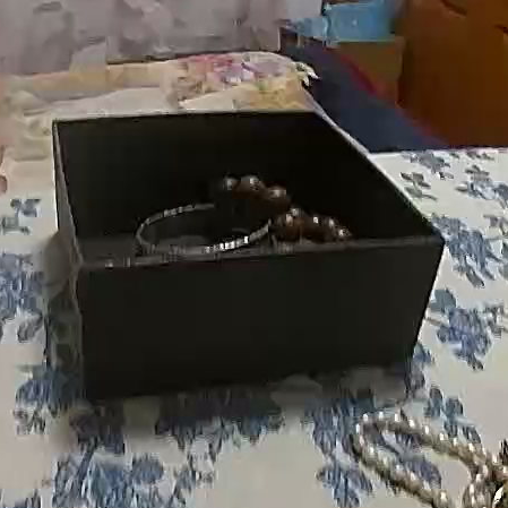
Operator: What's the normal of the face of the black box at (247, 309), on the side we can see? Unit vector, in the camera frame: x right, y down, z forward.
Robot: x=0.29, y=0.54, z=-0.79
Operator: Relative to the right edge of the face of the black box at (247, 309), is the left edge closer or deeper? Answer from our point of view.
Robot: Closer
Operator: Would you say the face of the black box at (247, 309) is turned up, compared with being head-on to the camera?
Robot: Nope
